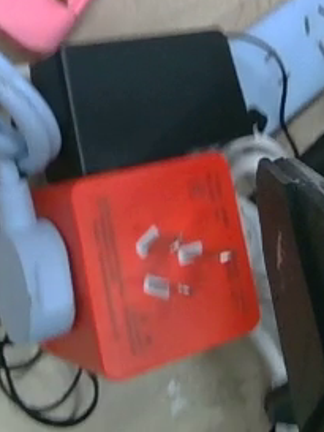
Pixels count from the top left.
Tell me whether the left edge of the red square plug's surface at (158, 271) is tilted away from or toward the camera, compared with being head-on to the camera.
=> toward
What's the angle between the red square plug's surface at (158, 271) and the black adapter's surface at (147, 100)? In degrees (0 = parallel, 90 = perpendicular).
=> 4°
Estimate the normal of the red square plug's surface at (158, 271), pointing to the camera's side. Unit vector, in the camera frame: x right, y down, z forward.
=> (0.43, -0.02, -0.90)
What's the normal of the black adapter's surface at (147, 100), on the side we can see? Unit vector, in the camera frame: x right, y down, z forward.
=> (0.44, -0.08, -0.89)
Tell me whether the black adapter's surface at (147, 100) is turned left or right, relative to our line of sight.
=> right
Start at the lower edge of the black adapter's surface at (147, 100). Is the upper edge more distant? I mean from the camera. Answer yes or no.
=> yes
